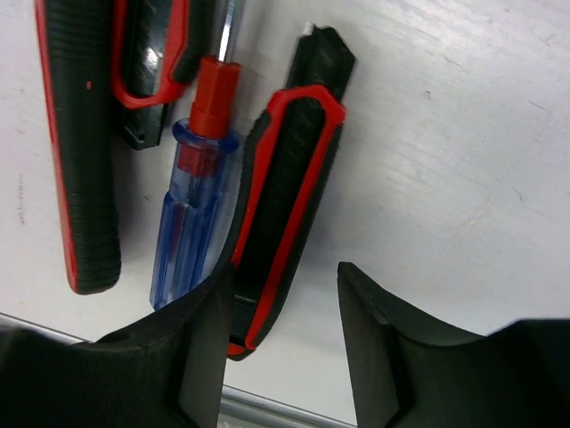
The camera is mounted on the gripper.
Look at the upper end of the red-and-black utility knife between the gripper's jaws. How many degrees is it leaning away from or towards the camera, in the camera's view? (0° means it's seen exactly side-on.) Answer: towards the camera by 27 degrees
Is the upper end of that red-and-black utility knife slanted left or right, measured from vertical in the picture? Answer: right
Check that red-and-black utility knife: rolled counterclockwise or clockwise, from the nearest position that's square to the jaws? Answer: clockwise
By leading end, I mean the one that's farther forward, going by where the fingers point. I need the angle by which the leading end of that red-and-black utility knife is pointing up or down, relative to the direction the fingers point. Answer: up by 67 degrees
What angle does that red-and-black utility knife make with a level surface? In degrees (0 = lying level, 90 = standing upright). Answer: 5 degrees
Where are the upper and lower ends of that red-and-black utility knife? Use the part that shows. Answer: <325, 26> and <240, 360>
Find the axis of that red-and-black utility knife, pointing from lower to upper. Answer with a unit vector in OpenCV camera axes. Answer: x=0.23, y=-0.88, z=-0.41
